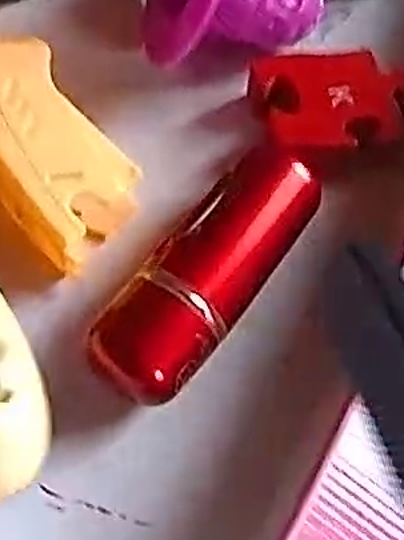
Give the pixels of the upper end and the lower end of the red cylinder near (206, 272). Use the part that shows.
(294, 154) and (113, 386)
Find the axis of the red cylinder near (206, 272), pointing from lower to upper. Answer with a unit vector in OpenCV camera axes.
(0.55, -0.71, 0.43)
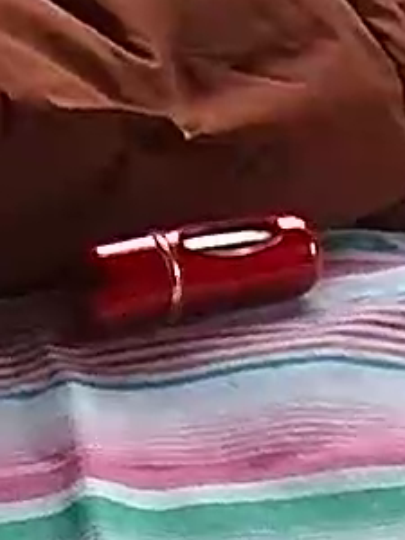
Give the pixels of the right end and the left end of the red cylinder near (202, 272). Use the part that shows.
(321, 258) and (83, 290)
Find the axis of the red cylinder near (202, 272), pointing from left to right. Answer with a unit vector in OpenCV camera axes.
(0.87, -0.12, 0.49)
